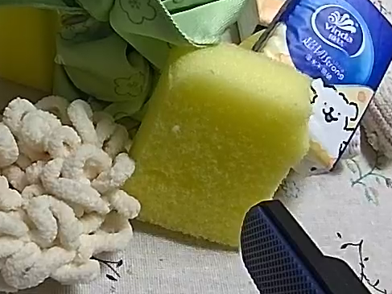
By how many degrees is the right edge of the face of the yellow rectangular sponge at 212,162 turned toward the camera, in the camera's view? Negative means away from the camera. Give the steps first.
Normal (right, down, forward): [0.02, 0.61, -0.79]
Result: -4
